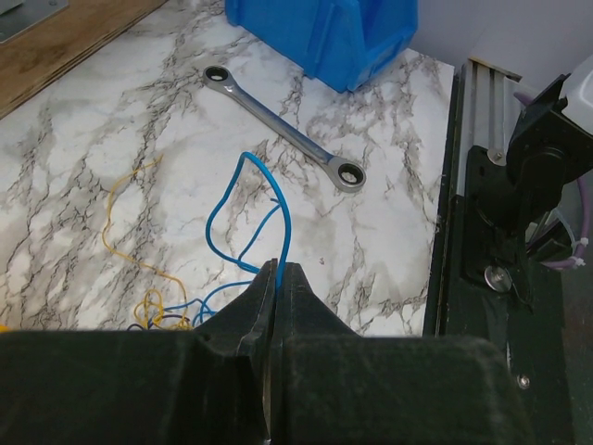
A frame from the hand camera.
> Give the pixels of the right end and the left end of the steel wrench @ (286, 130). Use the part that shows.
(362, 187) and (205, 69)
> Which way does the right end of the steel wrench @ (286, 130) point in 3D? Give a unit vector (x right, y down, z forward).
(0.76, 0.62, -0.20)
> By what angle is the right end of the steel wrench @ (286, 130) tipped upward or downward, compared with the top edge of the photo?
downward by 37°
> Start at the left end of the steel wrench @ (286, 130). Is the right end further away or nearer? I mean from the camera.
nearer
